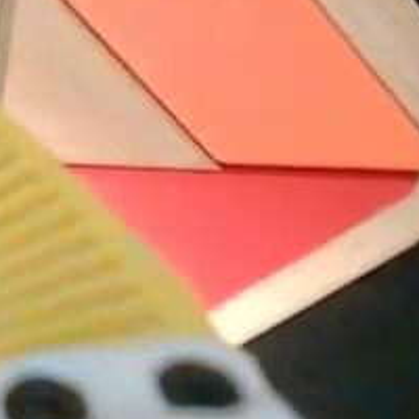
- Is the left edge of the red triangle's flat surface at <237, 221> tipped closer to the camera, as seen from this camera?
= Yes.
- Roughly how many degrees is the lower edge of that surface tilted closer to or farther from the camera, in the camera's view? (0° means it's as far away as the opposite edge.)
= 44 degrees farther.
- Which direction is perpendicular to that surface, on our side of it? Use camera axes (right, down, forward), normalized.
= (0.26, 0.66, -0.70)
